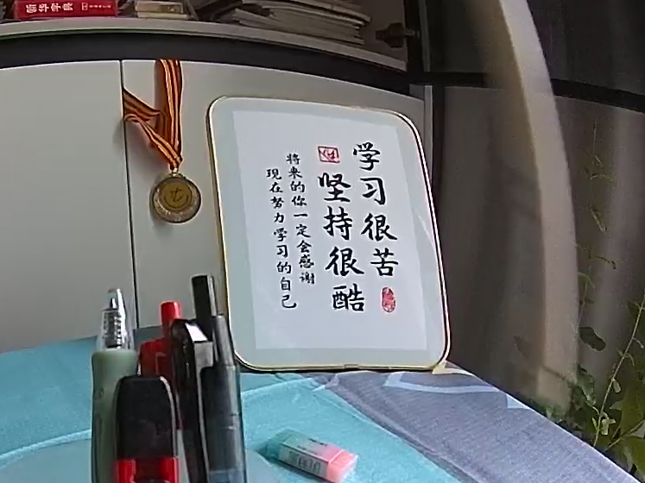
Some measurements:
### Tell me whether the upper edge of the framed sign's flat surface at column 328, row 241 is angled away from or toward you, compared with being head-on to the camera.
Away

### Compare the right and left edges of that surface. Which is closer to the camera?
Left

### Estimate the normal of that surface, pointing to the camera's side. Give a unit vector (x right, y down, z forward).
[0.32, -0.29, -0.90]

